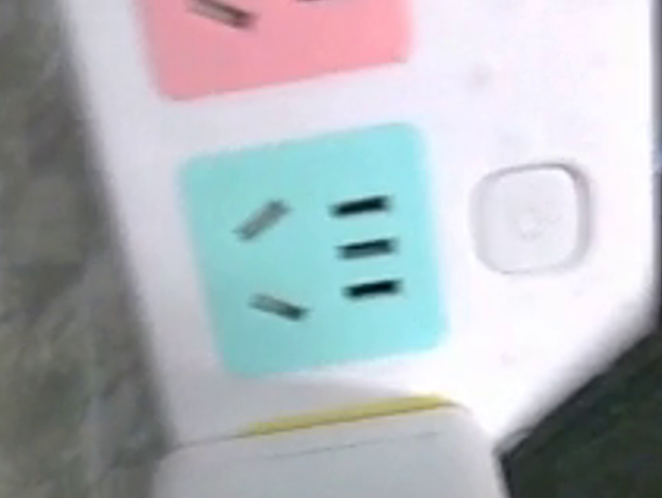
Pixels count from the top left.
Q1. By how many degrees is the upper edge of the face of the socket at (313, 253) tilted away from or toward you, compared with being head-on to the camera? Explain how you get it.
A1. Normal (right, down, forward): (0.06, 0.35, -0.93)
Result: toward by 21°

